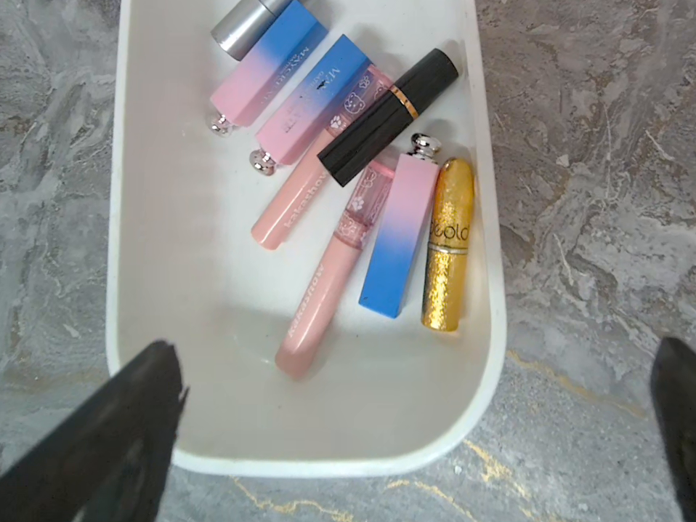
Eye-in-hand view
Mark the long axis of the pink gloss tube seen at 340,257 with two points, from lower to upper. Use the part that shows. 285,374 and 387,157
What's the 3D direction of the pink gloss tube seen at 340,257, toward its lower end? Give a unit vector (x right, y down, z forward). x=-0.43, y=0.86, z=0.27
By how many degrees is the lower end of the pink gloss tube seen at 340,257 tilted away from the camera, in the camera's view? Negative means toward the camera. 16
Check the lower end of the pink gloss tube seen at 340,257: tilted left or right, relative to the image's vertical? Left.
